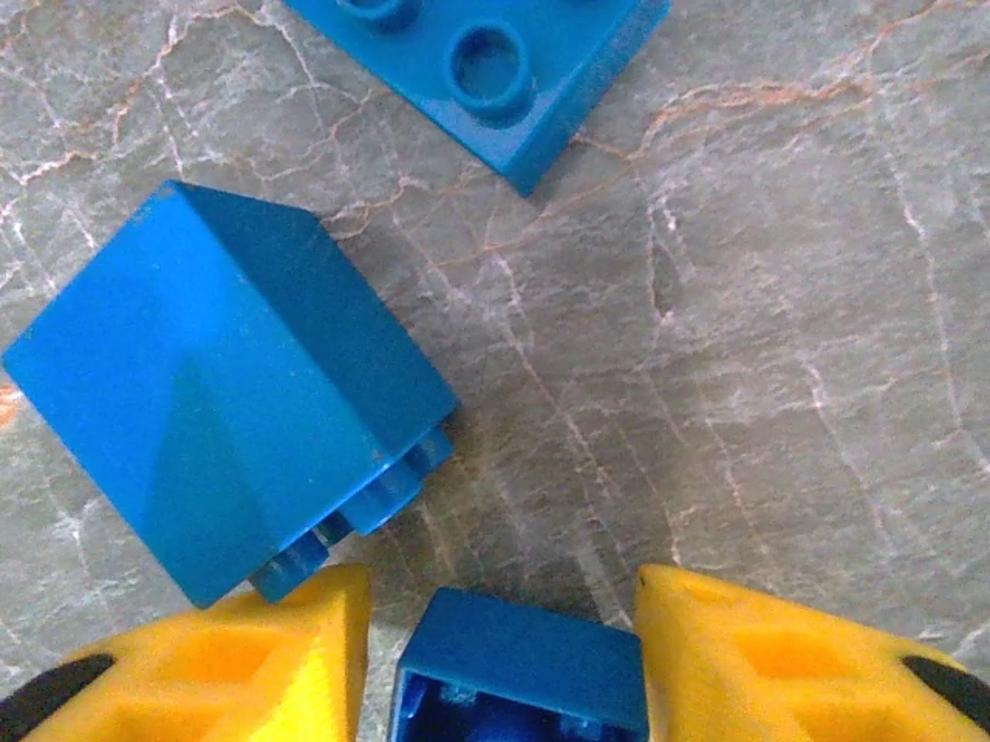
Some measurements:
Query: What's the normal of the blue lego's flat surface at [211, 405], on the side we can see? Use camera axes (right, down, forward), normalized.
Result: [-0.18, 0.15, -0.97]
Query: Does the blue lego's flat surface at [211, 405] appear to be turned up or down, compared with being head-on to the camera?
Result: down
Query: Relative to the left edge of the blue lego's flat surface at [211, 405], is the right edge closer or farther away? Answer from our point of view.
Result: closer
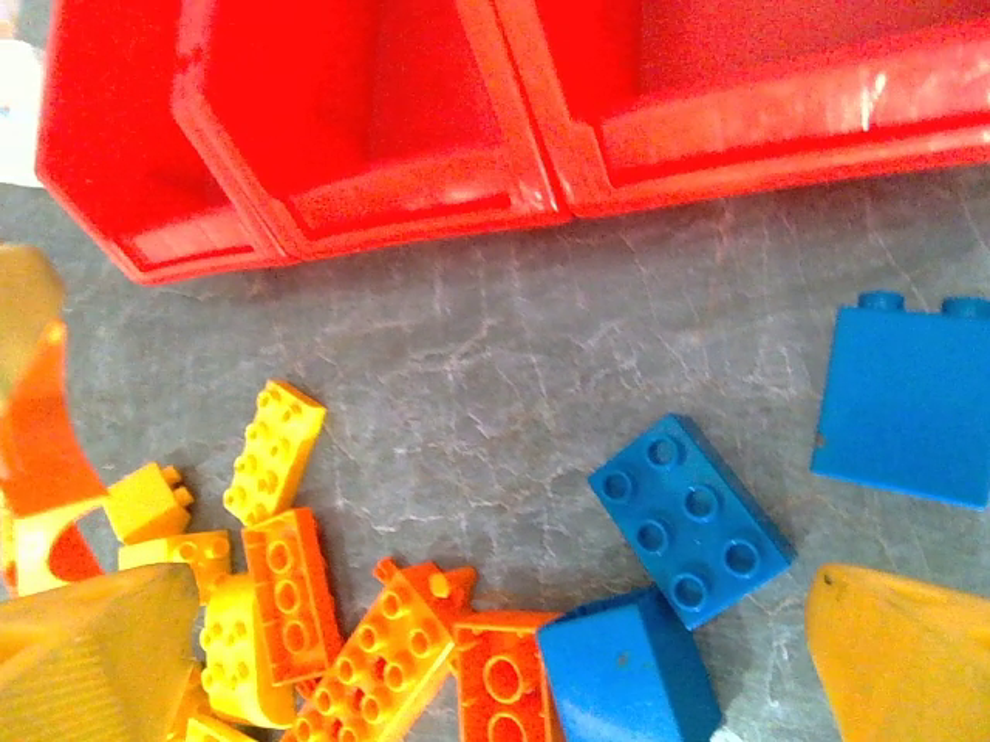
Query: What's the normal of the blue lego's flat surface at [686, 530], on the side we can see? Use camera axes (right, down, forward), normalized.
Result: [-0.53, -0.13, -0.84]
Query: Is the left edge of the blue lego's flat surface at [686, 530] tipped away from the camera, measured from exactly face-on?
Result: yep
